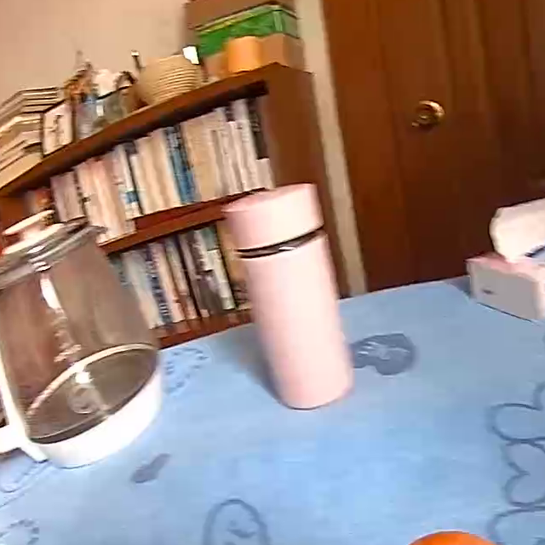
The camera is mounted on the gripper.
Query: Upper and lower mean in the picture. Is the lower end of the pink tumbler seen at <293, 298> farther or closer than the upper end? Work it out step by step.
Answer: Ends: lower <318, 407>; upper <271, 188>
Axis, upper to lower (right, down, forward): [0.23, 0.94, 0.25]
Result: Farther.
